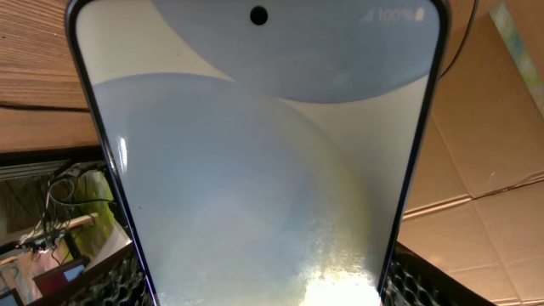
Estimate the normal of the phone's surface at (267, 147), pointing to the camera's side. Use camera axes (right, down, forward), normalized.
(0.02, 0.41, -0.91)
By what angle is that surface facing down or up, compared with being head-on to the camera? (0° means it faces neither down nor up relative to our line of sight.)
23 degrees down.
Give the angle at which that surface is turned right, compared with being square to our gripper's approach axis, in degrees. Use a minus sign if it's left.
1
